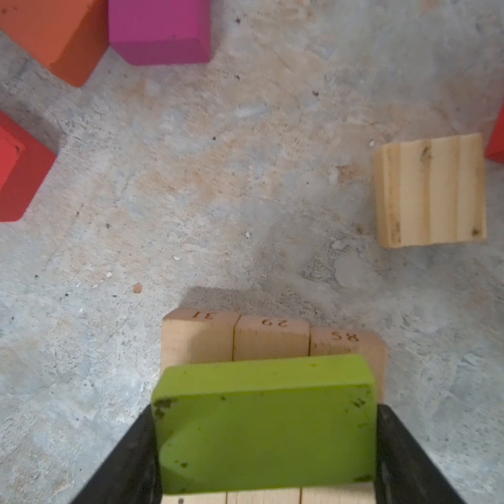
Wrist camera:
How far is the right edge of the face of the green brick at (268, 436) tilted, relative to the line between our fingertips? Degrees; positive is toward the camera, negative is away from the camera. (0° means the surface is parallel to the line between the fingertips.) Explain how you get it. Normal (right, down, forward): (-0.05, 0.15, -0.99)
Line between the fingertips: (1.00, 0.00, -0.05)
Result: 0
